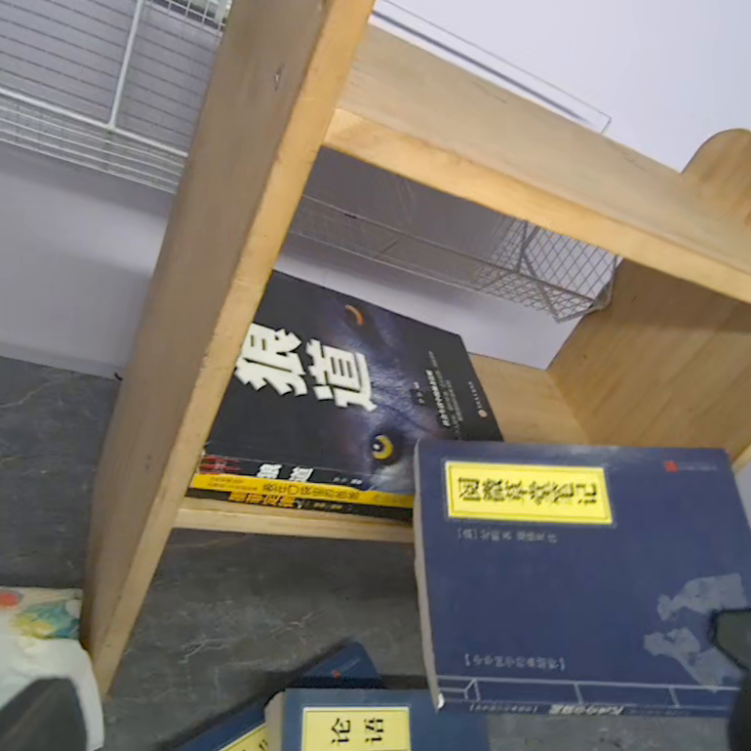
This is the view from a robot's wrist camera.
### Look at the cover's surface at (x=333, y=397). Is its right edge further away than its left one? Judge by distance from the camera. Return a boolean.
true

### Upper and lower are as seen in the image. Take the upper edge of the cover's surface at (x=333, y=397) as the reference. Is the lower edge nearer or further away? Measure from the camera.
nearer

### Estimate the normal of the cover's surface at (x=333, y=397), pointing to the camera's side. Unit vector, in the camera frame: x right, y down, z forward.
[0.48, -0.62, -0.62]

